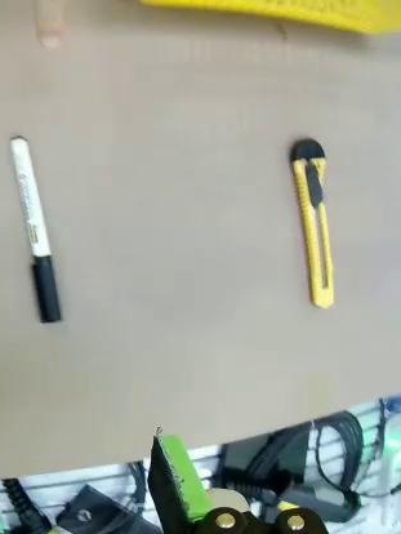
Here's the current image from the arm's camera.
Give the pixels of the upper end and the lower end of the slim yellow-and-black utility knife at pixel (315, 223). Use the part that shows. (302, 139) and (322, 307)
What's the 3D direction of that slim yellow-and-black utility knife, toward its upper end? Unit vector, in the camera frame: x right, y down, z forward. (-0.12, -0.98, -0.14)
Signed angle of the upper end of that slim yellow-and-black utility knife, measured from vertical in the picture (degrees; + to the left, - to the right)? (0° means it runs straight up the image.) 7
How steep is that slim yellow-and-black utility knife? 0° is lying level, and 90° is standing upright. 2 degrees
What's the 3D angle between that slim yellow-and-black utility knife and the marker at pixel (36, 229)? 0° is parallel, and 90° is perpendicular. 6 degrees
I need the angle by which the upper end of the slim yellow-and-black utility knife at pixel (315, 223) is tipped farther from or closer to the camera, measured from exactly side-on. closer by 5 degrees
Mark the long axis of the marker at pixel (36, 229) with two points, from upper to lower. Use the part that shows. (18, 136) and (52, 322)
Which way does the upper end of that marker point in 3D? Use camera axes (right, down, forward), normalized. (-0.15, -0.99, -0.04)
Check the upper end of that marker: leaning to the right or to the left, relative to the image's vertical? left
